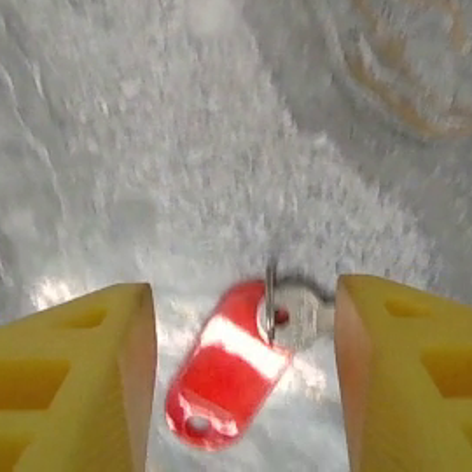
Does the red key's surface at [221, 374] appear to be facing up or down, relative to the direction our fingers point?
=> up
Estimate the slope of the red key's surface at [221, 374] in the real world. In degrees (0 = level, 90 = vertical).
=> 1°
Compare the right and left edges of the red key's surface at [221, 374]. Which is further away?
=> left
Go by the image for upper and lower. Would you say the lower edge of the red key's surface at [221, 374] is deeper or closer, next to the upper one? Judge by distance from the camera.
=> deeper
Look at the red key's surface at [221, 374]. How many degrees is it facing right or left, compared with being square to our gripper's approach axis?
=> left by 6°
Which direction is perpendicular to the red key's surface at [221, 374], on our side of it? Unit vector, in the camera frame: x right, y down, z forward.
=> (-0.10, 0.37, -0.92)
